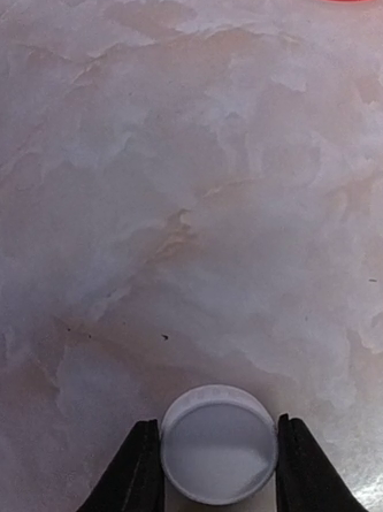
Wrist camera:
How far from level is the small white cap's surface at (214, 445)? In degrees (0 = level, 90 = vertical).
1°
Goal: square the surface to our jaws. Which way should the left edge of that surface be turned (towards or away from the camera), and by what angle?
turn it 1° away from the camera
